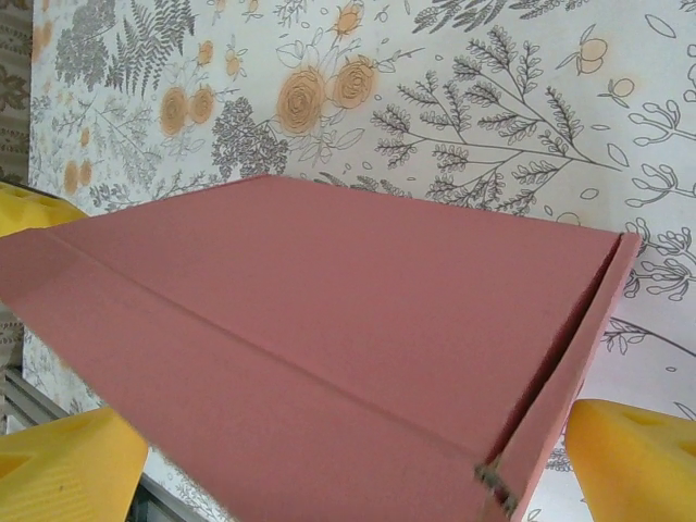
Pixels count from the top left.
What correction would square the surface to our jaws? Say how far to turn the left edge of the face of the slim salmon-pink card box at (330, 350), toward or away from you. turn it 1° toward me
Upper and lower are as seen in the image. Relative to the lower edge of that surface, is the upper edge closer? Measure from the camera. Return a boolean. false
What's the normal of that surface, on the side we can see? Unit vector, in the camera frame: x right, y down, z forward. x=-0.03, y=-0.92, z=-0.40
